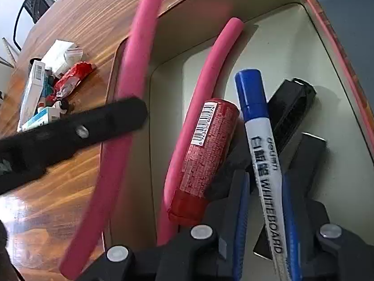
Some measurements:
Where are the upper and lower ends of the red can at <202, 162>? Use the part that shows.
<225, 100> and <180, 224>
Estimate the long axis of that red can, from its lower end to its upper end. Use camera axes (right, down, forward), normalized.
[0.37, -0.92, 0.11]
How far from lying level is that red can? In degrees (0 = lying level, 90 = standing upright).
1°
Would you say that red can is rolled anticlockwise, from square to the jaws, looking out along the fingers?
No
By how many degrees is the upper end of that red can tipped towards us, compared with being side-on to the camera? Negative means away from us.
-3
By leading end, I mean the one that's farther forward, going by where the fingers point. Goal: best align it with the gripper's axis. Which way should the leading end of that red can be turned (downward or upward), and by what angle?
Turn it 56° downward
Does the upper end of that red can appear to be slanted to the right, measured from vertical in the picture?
Yes
